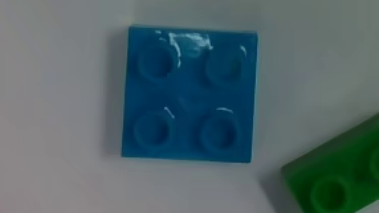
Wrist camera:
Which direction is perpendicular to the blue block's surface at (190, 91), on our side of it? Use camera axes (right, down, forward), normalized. x=-0.06, y=0.16, z=-0.98
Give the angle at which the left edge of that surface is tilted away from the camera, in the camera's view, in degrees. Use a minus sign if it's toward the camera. 4
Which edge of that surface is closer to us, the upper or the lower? upper
